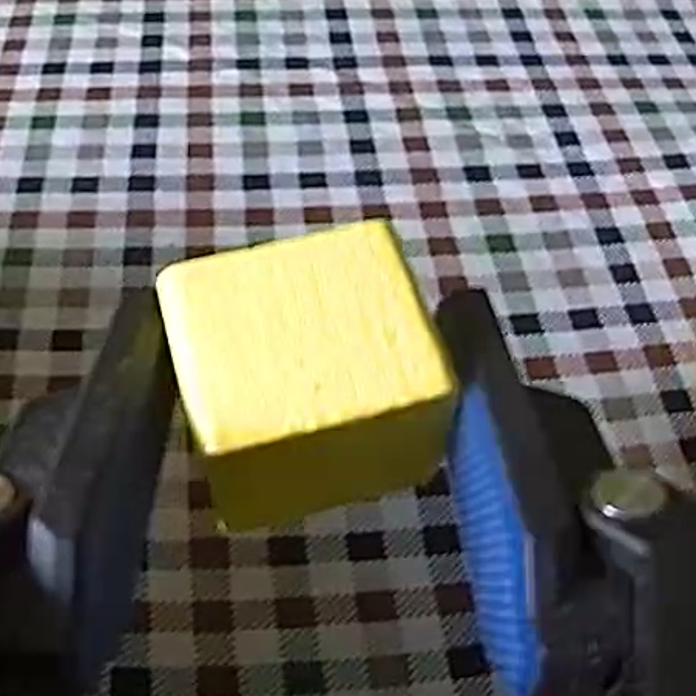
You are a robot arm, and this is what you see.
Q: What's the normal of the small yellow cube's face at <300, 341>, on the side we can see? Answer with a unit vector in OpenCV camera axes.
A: (0.00, -0.45, -0.90)
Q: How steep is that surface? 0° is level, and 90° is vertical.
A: 11°
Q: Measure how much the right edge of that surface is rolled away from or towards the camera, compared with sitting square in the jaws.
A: 3° towards
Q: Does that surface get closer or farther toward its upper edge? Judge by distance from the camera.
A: farther
